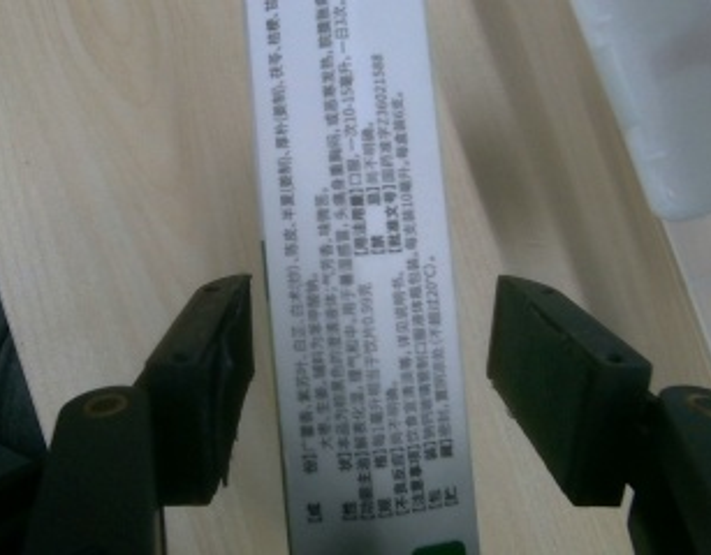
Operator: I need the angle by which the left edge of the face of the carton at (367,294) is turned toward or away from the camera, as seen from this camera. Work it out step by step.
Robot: Normal (right, down, forward): [0.09, -0.02, -1.00]
Result: Toward by 7°
